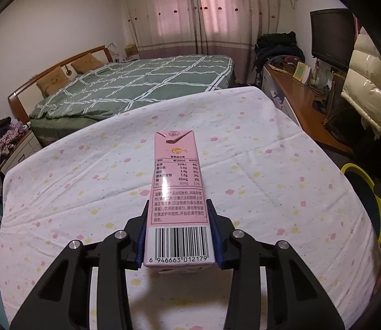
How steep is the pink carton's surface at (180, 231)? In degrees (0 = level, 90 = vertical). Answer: 13 degrees
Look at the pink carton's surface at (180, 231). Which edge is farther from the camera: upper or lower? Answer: upper
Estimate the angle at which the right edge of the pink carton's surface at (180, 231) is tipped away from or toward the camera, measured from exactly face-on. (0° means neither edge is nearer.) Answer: 1 degree away
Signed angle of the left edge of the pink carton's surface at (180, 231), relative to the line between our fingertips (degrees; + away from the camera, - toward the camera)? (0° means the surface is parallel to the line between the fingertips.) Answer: 1
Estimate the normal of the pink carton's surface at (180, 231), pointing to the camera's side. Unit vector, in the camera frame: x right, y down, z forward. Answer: (0.05, -0.79, -0.61)
